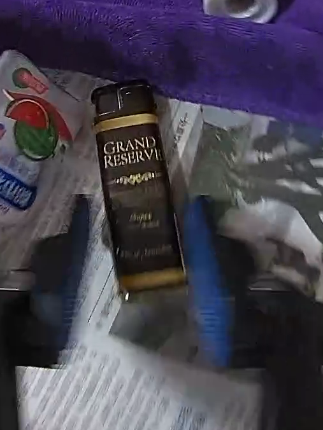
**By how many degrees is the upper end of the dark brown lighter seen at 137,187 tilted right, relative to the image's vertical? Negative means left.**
-8

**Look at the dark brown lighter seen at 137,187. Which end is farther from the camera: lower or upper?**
Upper.

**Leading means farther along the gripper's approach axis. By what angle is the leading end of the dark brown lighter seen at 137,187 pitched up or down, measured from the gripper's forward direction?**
Up by 46 degrees.

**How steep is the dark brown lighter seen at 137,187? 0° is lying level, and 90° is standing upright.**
1 degree.

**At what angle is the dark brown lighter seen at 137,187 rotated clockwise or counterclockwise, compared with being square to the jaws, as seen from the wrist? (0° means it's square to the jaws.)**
Counterclockwise by 11 degrees.

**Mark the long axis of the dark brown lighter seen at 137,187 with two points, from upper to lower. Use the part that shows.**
122,82 and 152,291

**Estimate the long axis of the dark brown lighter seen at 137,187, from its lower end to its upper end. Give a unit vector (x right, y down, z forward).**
x=-0.16, y=-0.96, z=0.22

